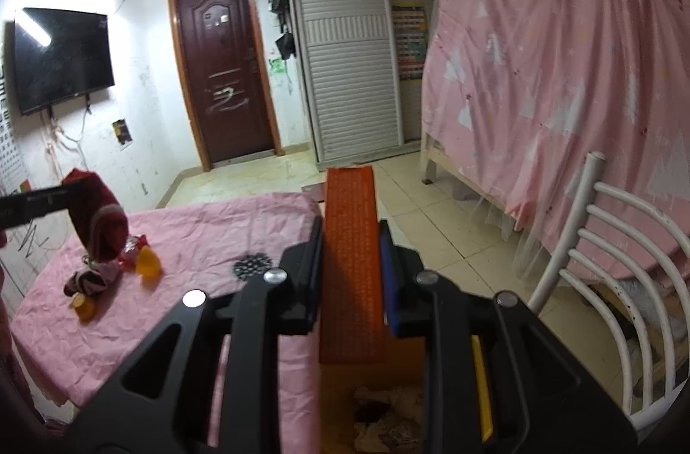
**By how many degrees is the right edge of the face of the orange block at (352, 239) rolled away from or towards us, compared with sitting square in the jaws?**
Towards us by 2°.

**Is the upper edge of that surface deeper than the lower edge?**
Yep.

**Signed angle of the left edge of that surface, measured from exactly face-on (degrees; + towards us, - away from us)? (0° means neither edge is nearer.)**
-2

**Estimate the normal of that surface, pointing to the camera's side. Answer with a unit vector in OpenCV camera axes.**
x=-0.05, y=-0.48, z=-0.87

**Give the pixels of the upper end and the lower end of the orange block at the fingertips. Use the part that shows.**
(351, 166) and (350, 363)

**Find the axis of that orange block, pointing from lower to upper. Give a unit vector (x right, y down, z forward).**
x=0.02, y=-0.86, z=0.51

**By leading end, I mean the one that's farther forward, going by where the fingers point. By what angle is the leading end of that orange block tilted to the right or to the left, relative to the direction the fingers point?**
To the right by 1°.

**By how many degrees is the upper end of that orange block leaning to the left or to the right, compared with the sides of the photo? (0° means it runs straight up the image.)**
To the right by 1°.

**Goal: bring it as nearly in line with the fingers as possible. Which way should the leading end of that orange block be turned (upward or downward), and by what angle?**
Turn it downward by 31°.

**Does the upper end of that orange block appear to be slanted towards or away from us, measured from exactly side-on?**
Away from us.

